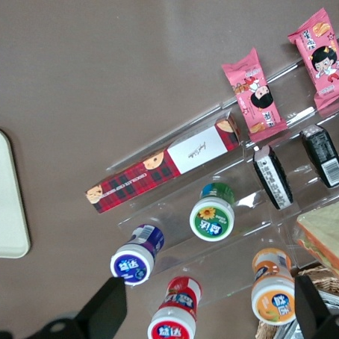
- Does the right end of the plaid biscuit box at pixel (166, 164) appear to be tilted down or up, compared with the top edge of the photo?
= Up.
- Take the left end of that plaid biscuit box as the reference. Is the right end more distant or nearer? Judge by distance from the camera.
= Nearer.
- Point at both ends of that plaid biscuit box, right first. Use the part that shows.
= (236, 126) and (91, 204)
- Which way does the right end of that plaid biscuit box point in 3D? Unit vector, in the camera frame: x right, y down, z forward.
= [0.82, -0.44, -0.35]
